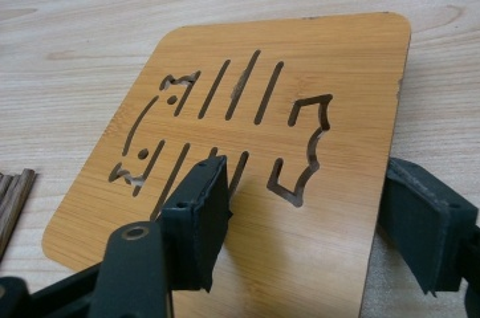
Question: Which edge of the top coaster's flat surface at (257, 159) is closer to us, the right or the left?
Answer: the right edge

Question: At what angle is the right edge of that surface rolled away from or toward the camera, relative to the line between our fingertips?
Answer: toward the camera by 16°

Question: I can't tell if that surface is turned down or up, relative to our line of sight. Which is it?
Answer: up

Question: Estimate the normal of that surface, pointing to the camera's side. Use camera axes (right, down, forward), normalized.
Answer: x=-0.39, y=-0.44, z=-0.81

